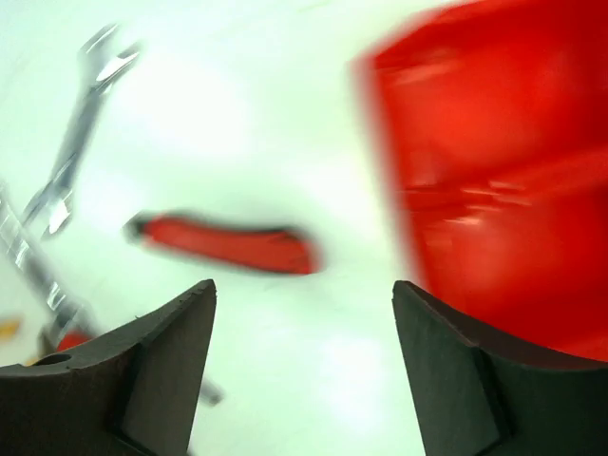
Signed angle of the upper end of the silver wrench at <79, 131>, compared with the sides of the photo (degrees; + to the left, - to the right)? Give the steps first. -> Ends: upper <118, 26>; lower <41, 235>
Result: -20
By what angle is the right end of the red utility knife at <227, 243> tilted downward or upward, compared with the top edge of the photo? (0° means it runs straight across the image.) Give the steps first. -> Ends: right <319, 260>; left <126, 224>
Result: 10 deg down.
